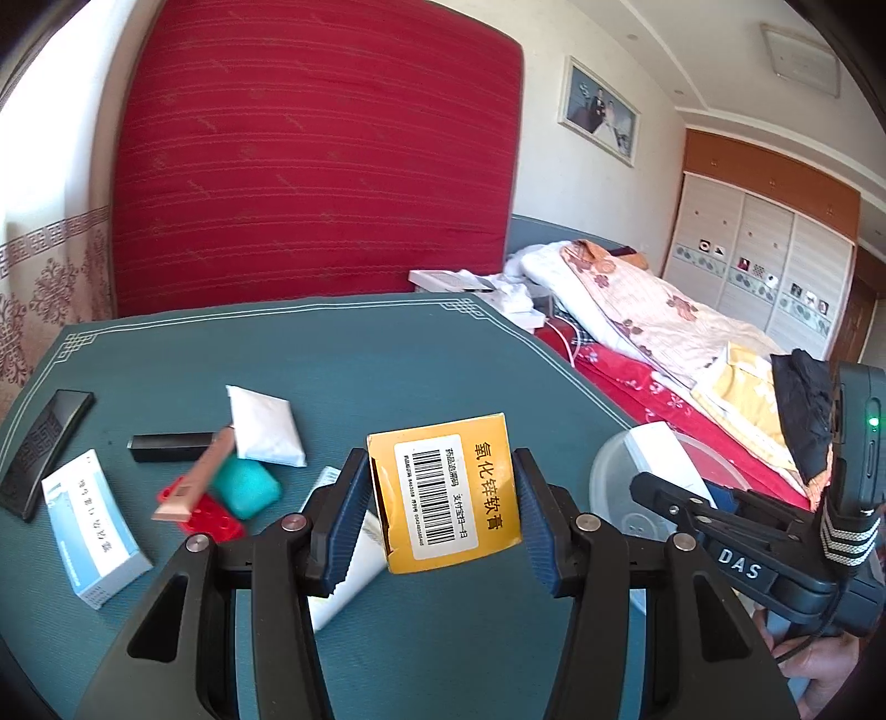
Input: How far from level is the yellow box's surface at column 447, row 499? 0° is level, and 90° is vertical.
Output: 38 degrees
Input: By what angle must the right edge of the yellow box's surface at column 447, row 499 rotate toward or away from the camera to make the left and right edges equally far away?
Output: turn it 6 degrees toward the camera
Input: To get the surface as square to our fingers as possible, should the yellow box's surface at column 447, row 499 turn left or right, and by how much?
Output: turn it 4 degrees left
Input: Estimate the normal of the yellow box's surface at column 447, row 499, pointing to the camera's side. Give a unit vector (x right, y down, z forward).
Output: (0.09, -0.37, -0.93)
